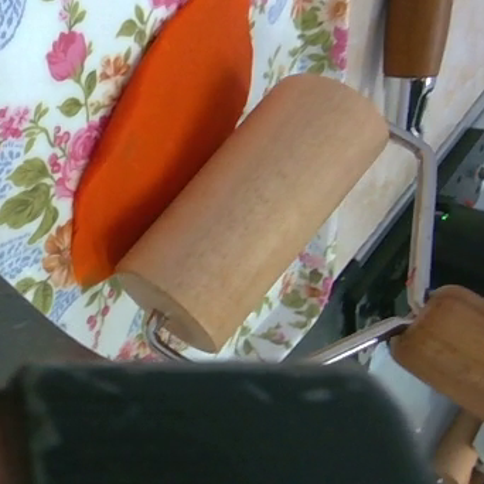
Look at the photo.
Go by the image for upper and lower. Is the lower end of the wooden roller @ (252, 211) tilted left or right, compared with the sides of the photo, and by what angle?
left by 38°

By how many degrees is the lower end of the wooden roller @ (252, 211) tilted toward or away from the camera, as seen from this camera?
toward the camera by 20°

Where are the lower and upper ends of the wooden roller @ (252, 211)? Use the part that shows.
(162, 324) and (349, 87)

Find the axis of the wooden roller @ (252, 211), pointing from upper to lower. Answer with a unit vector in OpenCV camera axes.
(-0.57, 0.77, -0.28)

